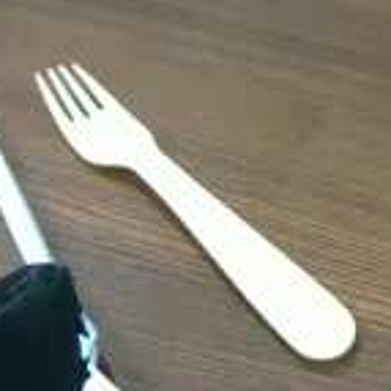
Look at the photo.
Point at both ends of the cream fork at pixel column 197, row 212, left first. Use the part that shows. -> column 42, row 68 and column 349, row 351
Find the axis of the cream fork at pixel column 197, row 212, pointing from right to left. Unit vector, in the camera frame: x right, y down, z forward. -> (-0.61, -0.58, 0.55)
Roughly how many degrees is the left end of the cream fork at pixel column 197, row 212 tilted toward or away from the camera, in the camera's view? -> Away from the camera by 34°.
